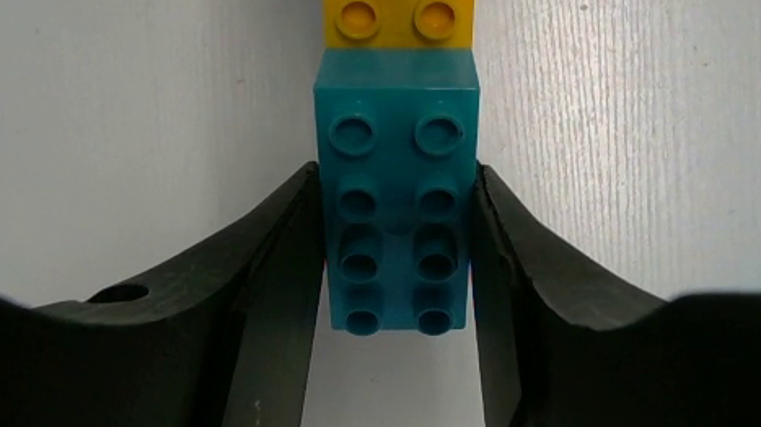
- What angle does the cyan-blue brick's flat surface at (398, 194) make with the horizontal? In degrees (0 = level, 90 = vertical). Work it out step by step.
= Normal (right, down, forward): x=-0.07, y=0.57, z=-0.82
Up: x=-0.14, y=0.17, z=-0.98
Result: 25 degrees.
